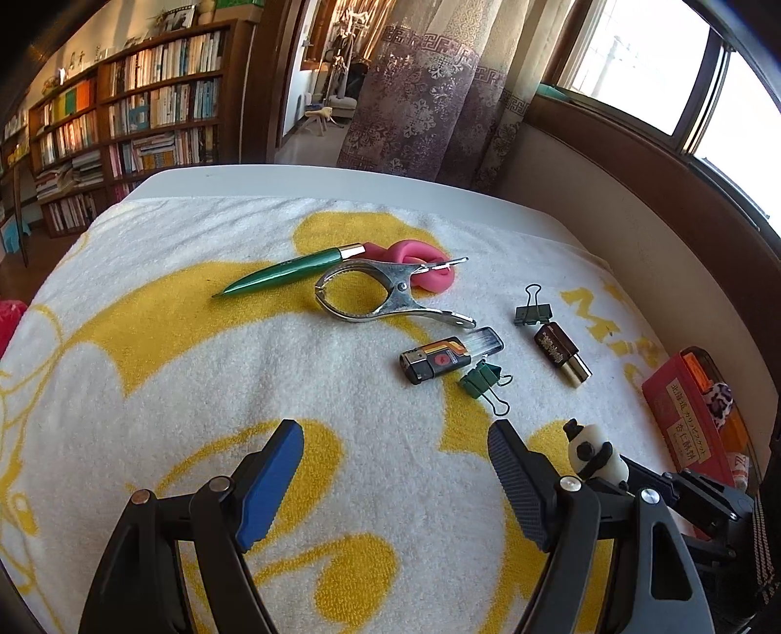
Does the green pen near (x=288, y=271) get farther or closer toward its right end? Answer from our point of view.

Farther.

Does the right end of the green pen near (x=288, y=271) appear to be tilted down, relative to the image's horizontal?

Nope.

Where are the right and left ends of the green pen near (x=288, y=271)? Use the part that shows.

(x=364, y=249) and (x=213, y=297)

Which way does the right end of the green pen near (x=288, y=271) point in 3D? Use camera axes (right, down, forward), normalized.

(0.74, -0.33, 0.58)

